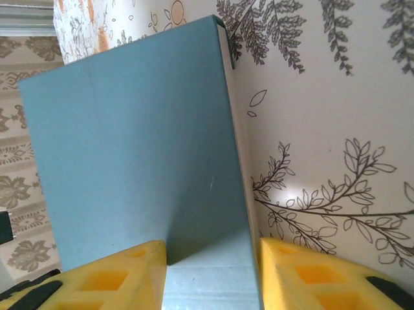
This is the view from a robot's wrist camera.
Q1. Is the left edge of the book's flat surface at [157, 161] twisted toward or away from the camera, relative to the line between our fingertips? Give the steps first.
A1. Normal (right, down, forward): x=-0.35, y=0.18, z=-0.92
Line between the fingertips: x=1.00, y=-0.02, z=-0.01
Result: away

